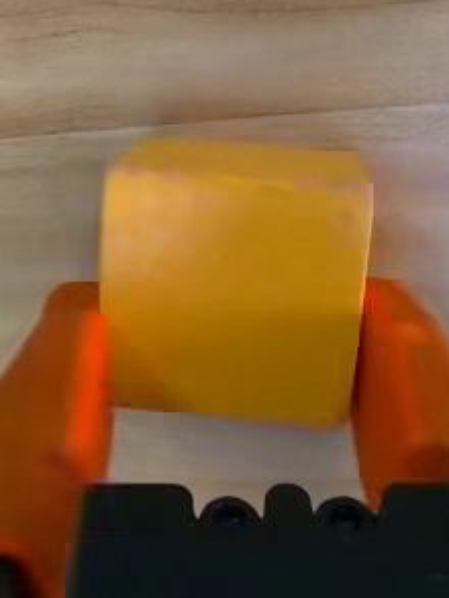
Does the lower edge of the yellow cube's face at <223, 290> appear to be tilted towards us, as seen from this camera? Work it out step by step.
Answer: Normal (right, down, forward): (-0.08, 0.37, -0.93)
Result: no
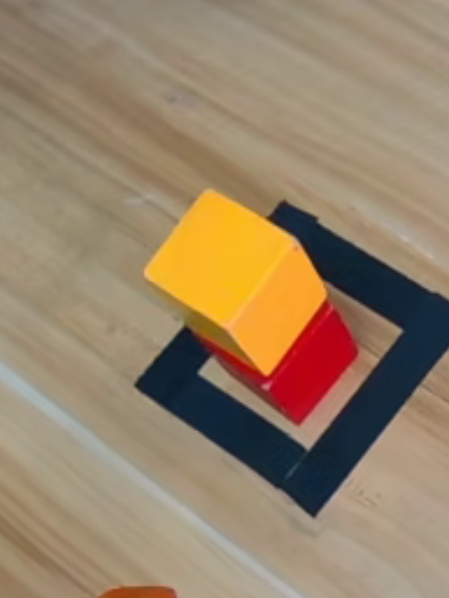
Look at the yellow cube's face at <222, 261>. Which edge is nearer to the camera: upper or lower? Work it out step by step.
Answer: Normal (right, down, forward): (-0.33, -0.48, -0.81)
Result: lower
